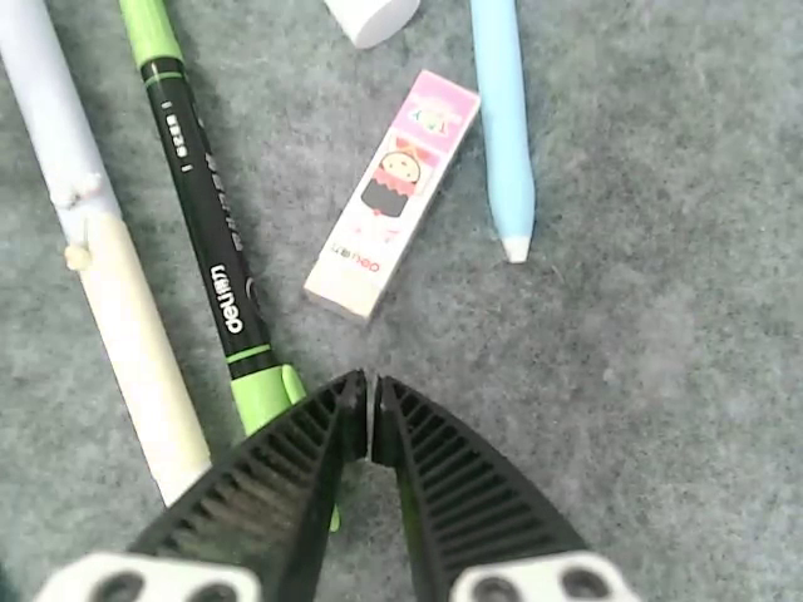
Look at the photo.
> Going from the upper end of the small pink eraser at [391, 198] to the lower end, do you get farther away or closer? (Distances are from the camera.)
closer
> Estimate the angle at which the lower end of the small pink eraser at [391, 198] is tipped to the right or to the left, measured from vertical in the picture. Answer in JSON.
{"direction": "left", "degrees": 27}
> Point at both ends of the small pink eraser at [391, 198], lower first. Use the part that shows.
[334, 309] and [451, 78]
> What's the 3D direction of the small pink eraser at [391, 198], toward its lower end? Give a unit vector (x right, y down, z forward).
x=-0.43, y=0.89, z=-0.15
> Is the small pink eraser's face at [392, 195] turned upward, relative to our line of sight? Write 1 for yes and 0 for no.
1
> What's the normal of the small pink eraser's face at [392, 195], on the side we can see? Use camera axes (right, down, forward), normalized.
x=0.08, y=-0.13, z=-0.99
